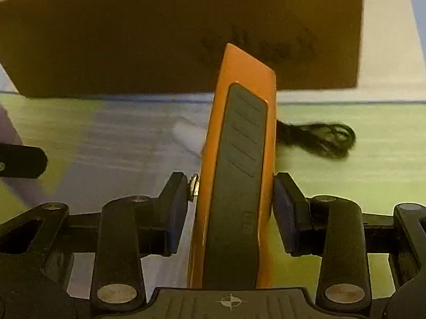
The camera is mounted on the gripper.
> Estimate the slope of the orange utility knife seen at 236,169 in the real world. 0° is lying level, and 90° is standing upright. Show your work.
Ends: lower 224,292; upper 248,45
Axis, upper to lower (right, down, forward): x=-0.12, y=0.91, z=-0.41
Up: x=-0.19, y=-0.58, z=-0.79
Result: 10°
